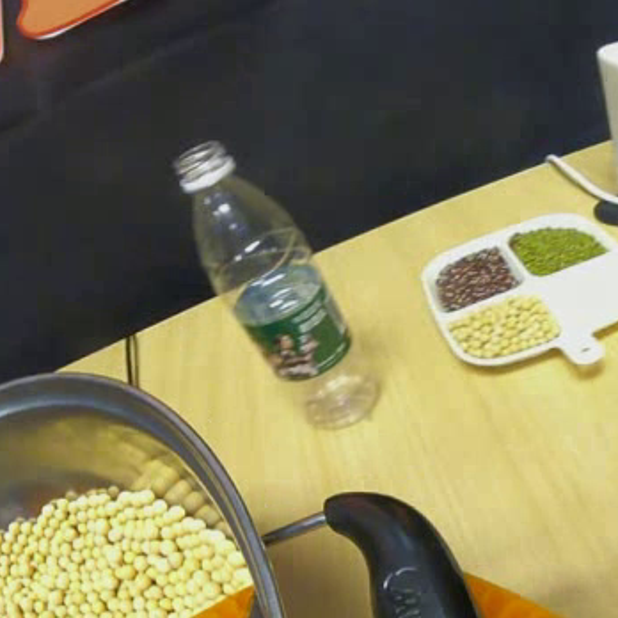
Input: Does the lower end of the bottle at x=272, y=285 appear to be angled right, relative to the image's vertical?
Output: yep
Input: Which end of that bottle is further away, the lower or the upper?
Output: lower
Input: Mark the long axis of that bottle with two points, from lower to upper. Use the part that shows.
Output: x=355, y=422 and x=191, y=148
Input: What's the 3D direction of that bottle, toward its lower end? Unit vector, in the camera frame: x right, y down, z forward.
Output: [0.40, 0.79, 0.47]
